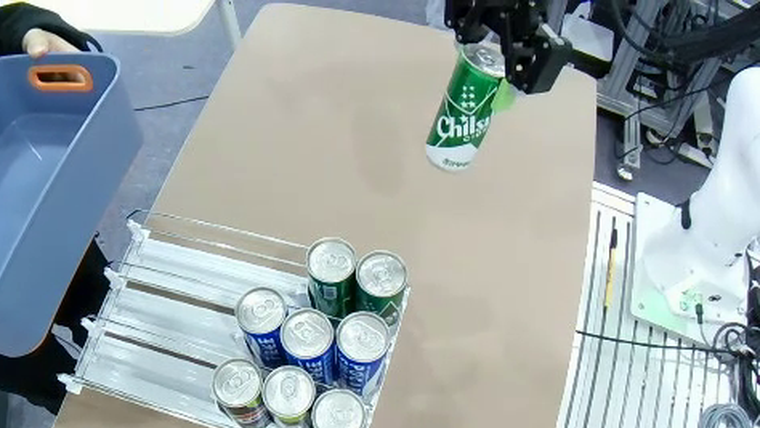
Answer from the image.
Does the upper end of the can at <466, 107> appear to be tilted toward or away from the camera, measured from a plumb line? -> away
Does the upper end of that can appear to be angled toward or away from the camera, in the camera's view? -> toward
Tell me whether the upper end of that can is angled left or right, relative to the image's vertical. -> right
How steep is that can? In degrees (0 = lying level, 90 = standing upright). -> 74 degrees
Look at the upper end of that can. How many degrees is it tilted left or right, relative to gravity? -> right by 6 degrees
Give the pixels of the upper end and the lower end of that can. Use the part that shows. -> <487, 45> and <443, 169>
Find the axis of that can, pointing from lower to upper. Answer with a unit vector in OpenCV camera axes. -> (0.21, -0.69, -0.69)
